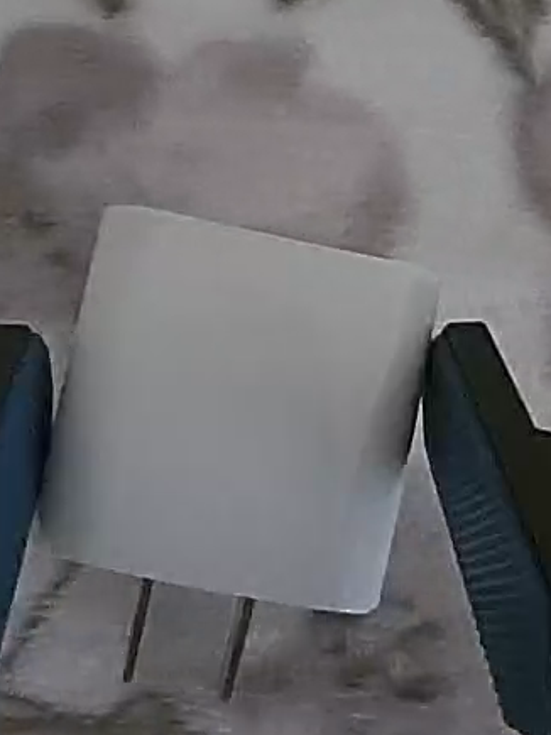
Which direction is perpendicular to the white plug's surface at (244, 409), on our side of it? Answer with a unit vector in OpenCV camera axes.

(0.10, 0.08, -0.99)

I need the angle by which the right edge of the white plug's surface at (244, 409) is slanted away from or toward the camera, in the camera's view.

Away from the camera by 4 degrees

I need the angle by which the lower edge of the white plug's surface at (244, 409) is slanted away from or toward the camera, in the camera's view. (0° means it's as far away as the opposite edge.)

Away from the camera by 7 degrees

